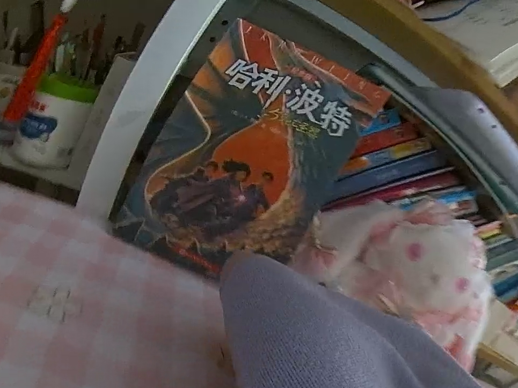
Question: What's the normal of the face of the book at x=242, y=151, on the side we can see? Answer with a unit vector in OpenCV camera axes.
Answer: [-0.01, -0.06, -1.00]

